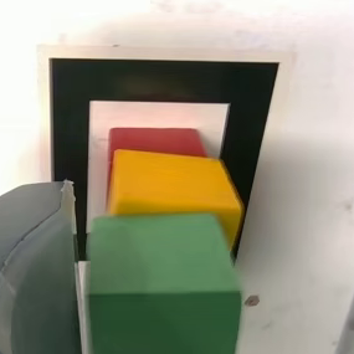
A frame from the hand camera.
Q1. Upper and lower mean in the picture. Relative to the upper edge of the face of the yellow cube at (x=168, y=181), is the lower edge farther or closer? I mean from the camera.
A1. closer

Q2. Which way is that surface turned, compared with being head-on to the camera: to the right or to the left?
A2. right

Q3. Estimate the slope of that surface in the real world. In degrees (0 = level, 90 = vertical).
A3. 87 degrees

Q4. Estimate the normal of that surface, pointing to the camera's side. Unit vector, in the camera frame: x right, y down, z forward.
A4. [0.14, -0.88, -0.46]

